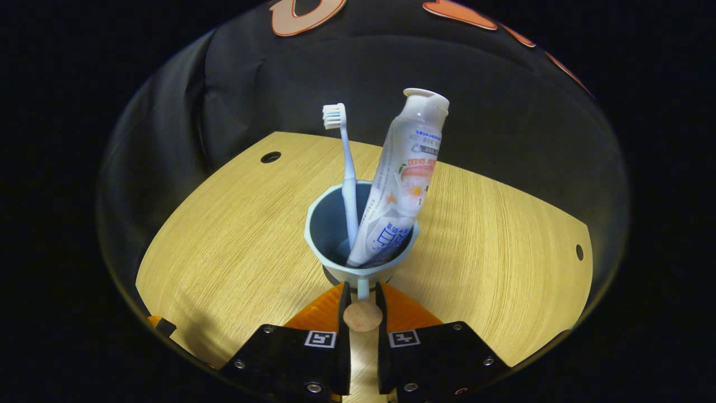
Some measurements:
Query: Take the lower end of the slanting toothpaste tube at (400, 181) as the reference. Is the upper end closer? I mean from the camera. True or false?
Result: True
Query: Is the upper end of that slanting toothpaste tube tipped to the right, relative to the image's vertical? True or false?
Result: True
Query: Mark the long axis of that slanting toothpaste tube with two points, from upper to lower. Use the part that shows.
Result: (429, 90) and (364, 271)
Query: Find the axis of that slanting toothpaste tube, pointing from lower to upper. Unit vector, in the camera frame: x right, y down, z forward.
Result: (0.24, -0.91, -0.34)
